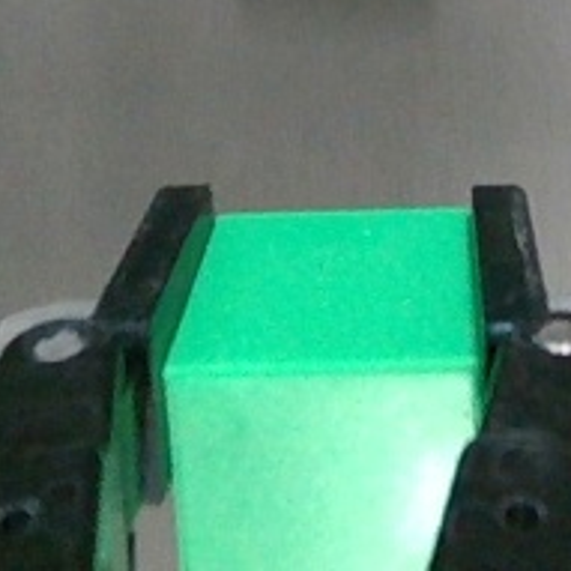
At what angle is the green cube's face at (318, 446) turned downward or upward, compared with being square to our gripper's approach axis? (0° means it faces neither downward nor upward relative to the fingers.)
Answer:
3 deg down.
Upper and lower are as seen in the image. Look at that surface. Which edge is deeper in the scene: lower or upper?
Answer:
Lower.
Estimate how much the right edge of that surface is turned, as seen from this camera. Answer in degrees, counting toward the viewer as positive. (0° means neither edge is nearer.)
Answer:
4
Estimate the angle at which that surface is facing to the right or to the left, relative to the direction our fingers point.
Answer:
1 deg right.
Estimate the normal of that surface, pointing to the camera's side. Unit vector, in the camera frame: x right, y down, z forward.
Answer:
(-0.09, 0.46, -0.88)
